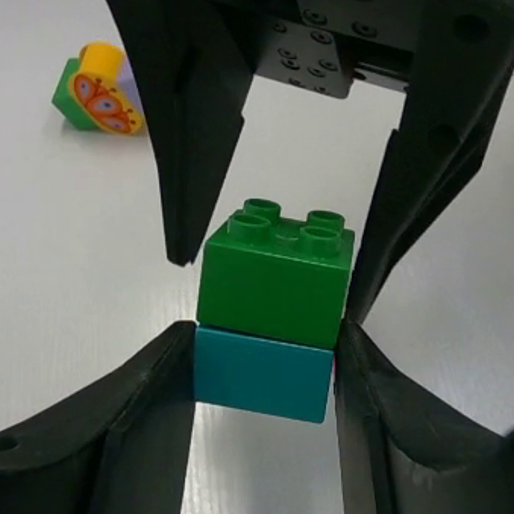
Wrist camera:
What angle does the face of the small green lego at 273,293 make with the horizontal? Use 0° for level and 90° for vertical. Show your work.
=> Normal (right, down, forward): x=-0.17, y=0.33, z=-0.93
Up: x=0.03, y=-0.53, z=-0.85
Result: 53°
